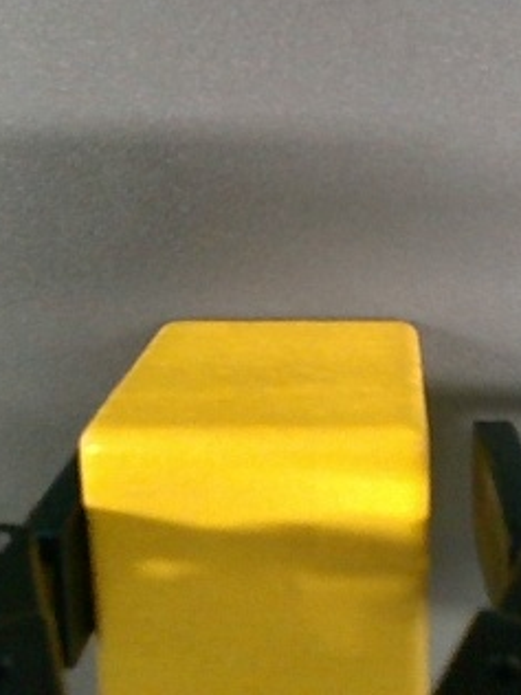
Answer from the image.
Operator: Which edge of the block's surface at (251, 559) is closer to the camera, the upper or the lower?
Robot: upper
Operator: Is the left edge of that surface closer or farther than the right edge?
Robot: farther
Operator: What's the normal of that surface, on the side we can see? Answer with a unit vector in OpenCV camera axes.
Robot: x=-0.15, y=0.35, z=-0.92
